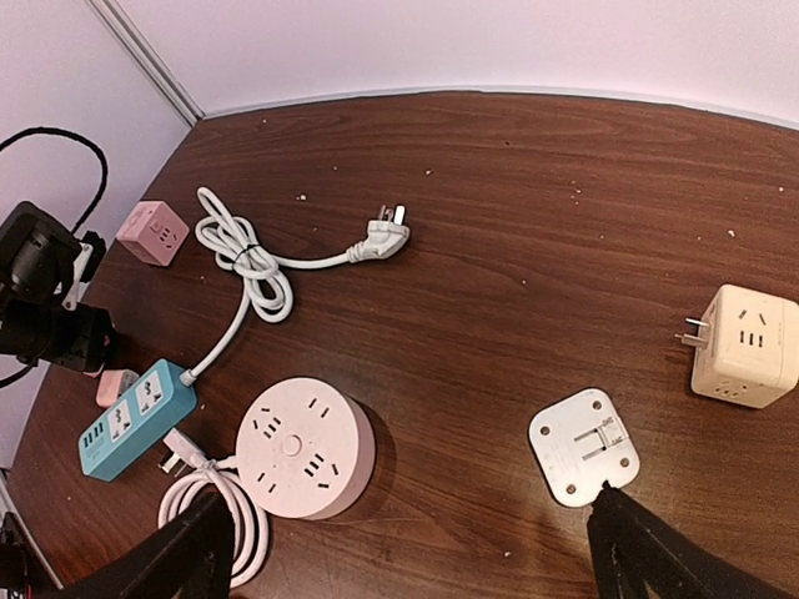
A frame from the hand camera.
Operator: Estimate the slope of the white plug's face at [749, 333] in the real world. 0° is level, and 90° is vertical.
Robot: 2°
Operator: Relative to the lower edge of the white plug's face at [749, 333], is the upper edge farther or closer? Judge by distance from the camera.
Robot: Farther
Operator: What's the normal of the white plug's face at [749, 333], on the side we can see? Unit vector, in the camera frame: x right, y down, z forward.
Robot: [-0.34, -0.47, -0.81]
